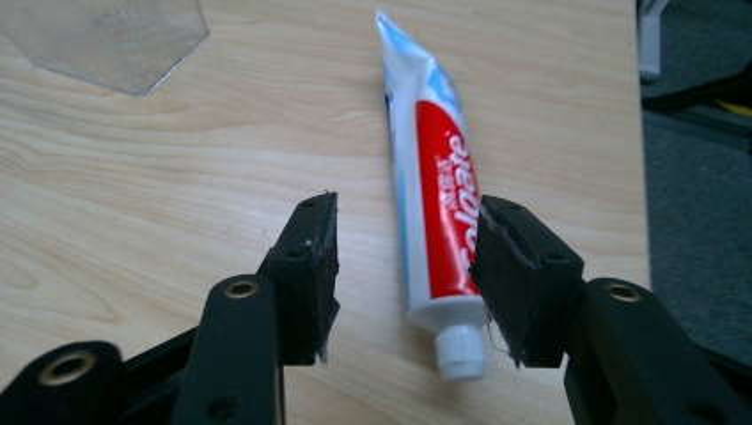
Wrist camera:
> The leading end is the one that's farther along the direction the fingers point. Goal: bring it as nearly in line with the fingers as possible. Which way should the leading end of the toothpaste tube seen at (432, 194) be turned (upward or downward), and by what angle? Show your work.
Ends: upper (400, 6); lower (462, 379)
Axis, lower to upper (right, down, forward): x=-0.06, y=-0.84, z=0.53
Fingers: x=-0.01, y=-0.31, z=0.95
Result: turn it 40° downward
